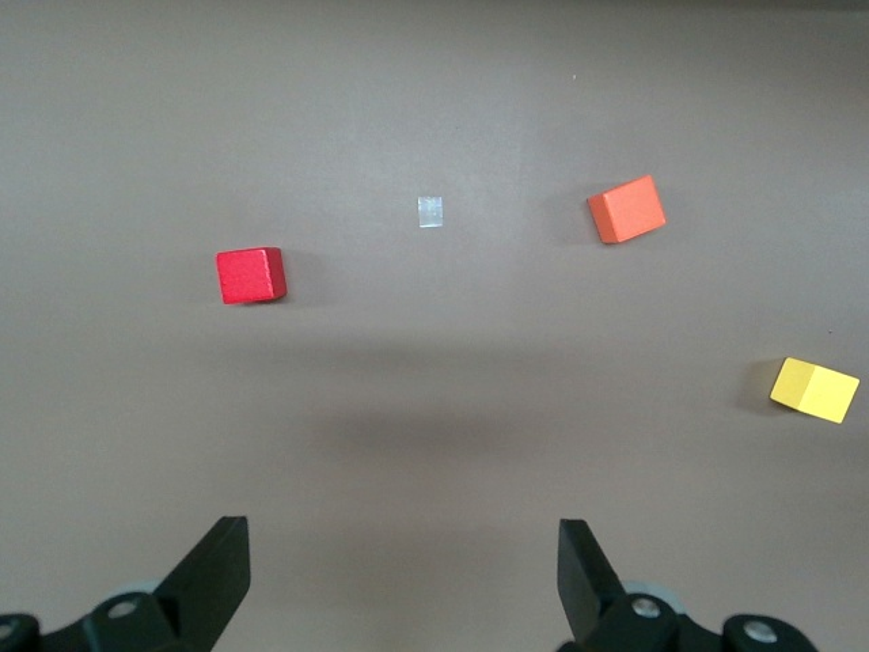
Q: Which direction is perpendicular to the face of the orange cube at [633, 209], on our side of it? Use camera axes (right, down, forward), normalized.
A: (0.02, 0.16, -0.99)
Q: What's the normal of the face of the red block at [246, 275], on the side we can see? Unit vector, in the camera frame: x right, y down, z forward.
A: (0.01, 0.15, -0.99)
